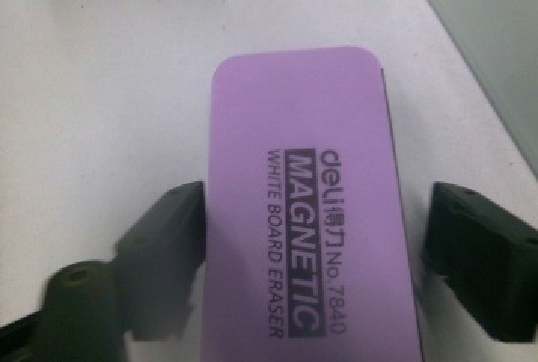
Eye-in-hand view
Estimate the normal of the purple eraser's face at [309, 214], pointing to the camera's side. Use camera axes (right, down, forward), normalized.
x=-0.16, y=-0.28, z=-0.95

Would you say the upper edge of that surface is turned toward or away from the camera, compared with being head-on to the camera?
Away

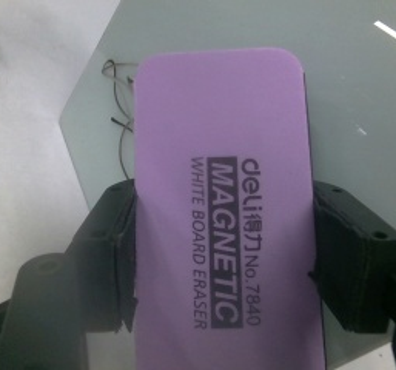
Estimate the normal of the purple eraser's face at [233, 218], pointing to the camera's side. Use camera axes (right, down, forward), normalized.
x=-0.04, y=-0.04, z=-1.00

